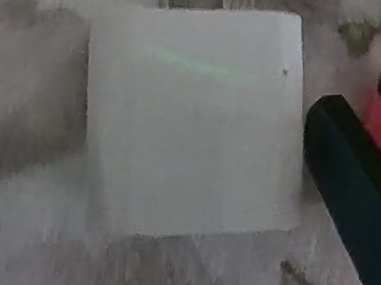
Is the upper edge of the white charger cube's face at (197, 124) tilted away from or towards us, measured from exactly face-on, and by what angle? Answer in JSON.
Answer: {"direction": "towards", "degrees": 2}
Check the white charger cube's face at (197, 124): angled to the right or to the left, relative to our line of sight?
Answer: right
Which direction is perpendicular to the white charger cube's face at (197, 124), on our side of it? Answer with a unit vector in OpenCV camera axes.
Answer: (0.14, 0.08, -0.99)
